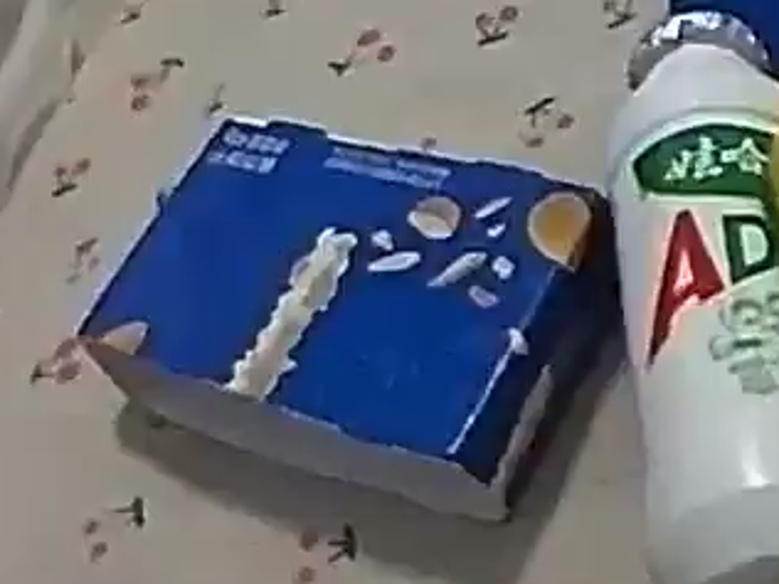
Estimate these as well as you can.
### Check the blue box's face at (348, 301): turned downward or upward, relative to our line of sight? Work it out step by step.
Normal (right, down, forward): [-0.35, -0.62, -0.70]
Result: Up.

